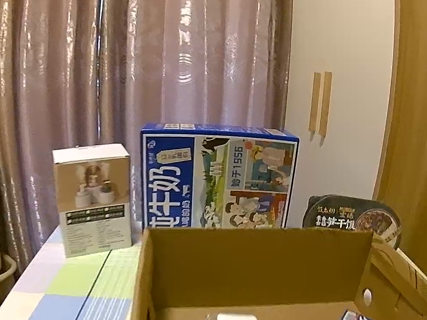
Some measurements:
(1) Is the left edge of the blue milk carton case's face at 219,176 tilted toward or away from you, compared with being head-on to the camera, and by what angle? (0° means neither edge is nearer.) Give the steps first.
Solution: Normal (right, down, forward): [0.10, 0.24, -0.97]
Result: 7 degrees toward
